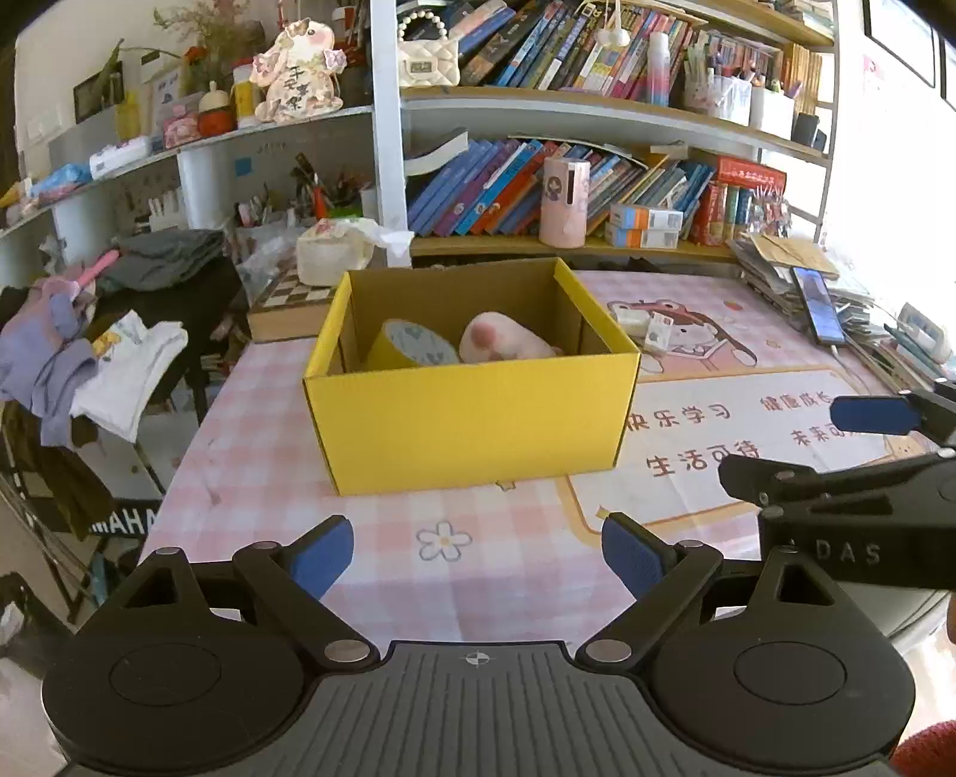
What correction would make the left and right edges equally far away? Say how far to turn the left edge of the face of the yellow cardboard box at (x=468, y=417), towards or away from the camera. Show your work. Normal (right, down, forward): [0.13, 0.58, -0.81]
Result: Turn it away from the camera by 9°.
